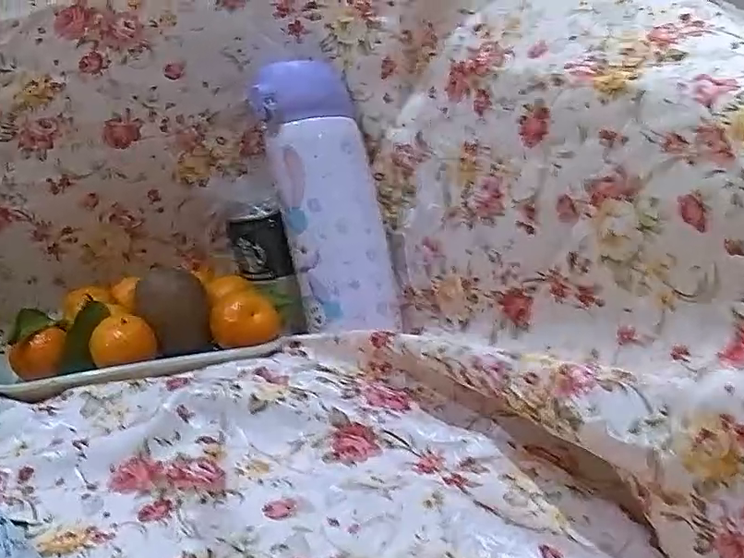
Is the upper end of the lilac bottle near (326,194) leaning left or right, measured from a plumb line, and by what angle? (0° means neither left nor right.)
6 degrees left
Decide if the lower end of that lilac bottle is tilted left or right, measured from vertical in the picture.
Right
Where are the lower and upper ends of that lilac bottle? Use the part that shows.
(354,333) and (289,59)
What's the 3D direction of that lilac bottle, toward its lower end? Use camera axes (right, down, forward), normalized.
x=0.14, y=0.99, z=0.07
